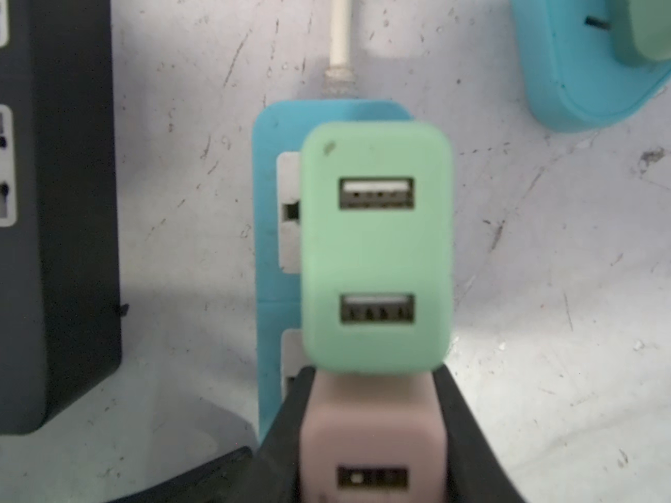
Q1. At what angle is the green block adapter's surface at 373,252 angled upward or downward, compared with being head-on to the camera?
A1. 14° down

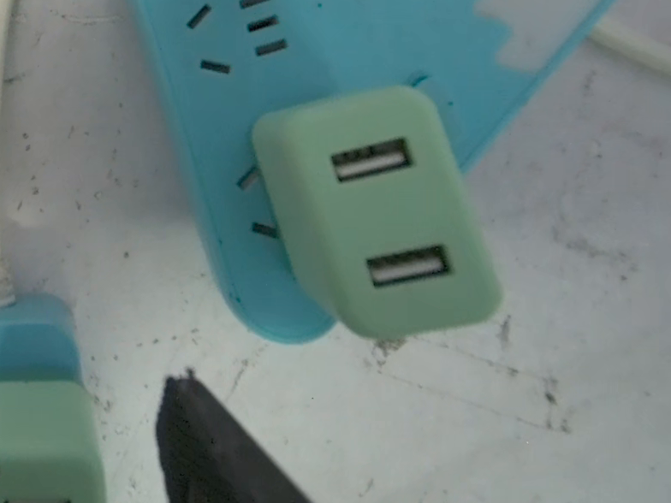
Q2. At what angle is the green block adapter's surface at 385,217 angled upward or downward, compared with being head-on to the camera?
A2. 6° down

